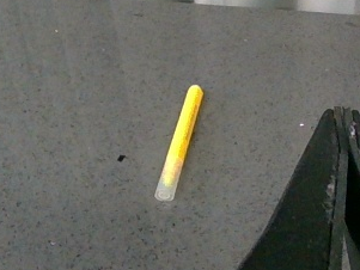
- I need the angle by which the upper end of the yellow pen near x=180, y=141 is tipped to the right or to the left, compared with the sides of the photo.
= 17 degrees to the right
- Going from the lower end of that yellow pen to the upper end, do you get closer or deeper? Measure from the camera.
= deeper
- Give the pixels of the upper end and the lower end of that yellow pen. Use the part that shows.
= x=197, y=85 and x=162, y=201
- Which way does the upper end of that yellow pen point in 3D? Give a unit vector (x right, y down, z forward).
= x=0.21, y=-0.73, z=0.65
